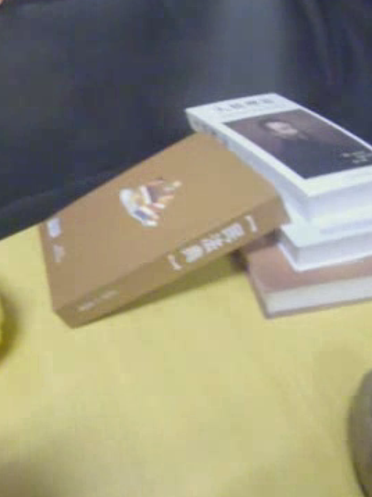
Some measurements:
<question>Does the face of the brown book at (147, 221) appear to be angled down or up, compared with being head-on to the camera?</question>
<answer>up</answer>
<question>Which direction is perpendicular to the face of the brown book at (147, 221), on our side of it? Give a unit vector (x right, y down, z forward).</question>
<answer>x=-0.38, y=-0.64, z=-0.67</answer>
